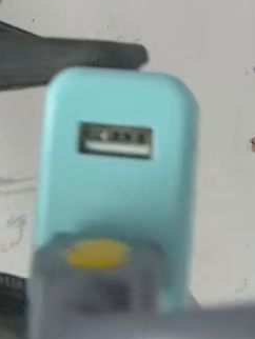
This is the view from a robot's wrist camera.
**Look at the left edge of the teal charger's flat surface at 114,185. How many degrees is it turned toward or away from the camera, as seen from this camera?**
3° toward.

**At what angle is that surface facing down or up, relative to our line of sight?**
7° down.

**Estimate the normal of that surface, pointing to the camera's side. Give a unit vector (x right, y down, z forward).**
x=0.07, y=0.11, z=-0.99

